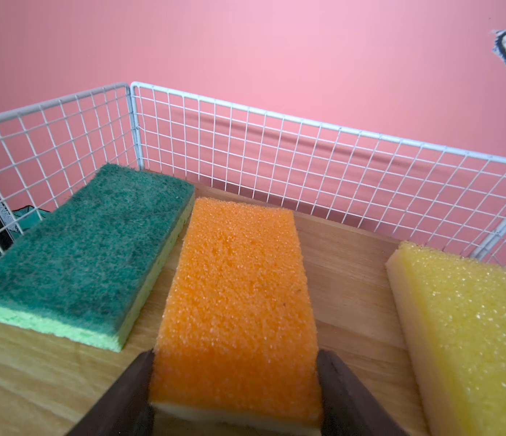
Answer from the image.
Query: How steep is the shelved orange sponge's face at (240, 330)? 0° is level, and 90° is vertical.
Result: 1°
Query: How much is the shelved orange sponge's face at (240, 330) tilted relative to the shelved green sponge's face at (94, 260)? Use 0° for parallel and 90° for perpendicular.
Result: 3°
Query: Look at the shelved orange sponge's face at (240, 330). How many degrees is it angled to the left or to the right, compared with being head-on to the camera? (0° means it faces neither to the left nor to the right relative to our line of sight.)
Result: 7° right
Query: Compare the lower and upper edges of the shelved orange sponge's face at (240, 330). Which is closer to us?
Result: Lower
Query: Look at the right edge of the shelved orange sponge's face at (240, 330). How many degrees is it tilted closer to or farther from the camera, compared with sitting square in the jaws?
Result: 5° farther
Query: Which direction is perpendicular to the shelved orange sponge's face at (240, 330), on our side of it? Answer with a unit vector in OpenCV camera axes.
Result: [0.13, -0.79, -0.60]
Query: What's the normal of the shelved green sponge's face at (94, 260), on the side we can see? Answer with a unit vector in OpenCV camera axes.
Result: [0.18, -0.77, -0.61]
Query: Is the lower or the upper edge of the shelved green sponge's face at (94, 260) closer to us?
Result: Lower
